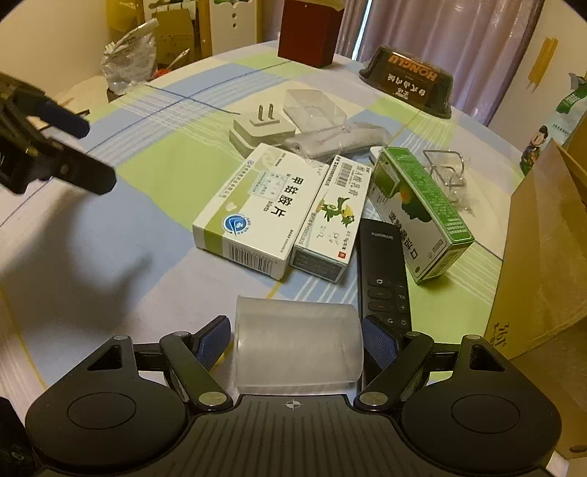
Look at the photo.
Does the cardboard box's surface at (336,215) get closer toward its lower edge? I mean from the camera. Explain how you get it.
Normal (right, down, forward): (0.14, -0.62, -0.77)
Result: yes

